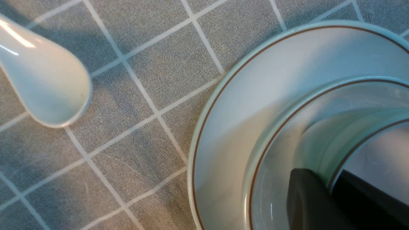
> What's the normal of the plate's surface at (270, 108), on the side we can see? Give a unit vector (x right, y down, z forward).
(0.14, 0.13, -0.98)
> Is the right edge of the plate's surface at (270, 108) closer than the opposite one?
no
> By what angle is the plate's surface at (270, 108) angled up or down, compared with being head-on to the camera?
down by 7°
